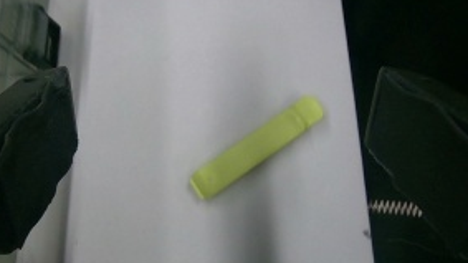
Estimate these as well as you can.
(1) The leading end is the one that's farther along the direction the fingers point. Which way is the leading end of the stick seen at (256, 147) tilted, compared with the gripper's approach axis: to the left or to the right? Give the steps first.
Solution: Ends: right (320, 101); left (194, 191)
Axis, left to right (right, down, forward): [0.81, -0.57, 0.13]
Fingers: [-0.10, -0.38, 0.92]
Result: to the right
